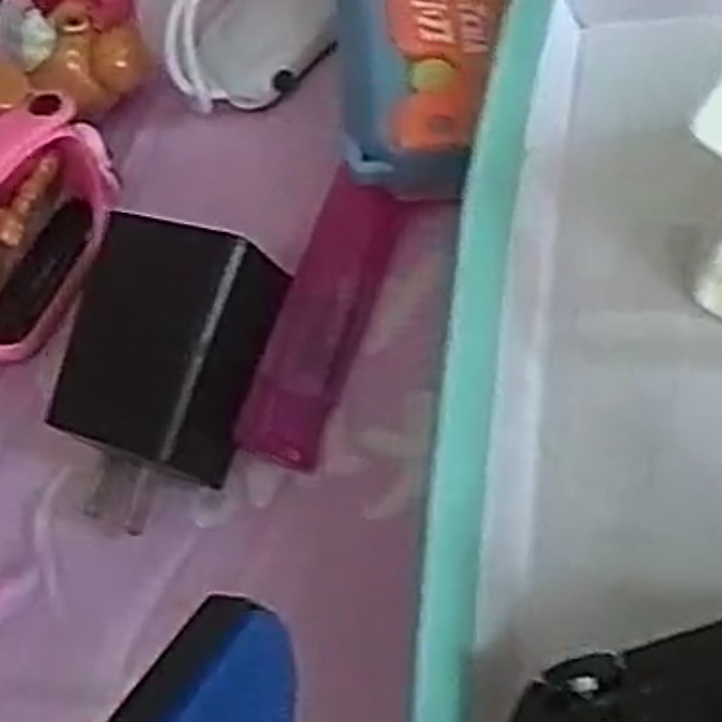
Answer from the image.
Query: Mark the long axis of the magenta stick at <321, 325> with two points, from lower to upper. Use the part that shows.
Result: <271, 467> and <375, 184>
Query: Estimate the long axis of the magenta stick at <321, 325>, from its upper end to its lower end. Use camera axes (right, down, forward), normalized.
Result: [-0.32, 0.89, -0.31]
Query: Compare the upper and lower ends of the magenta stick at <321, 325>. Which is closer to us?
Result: The lower end.
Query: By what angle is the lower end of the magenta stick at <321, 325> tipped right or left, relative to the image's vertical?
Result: Left by 20 degrees.
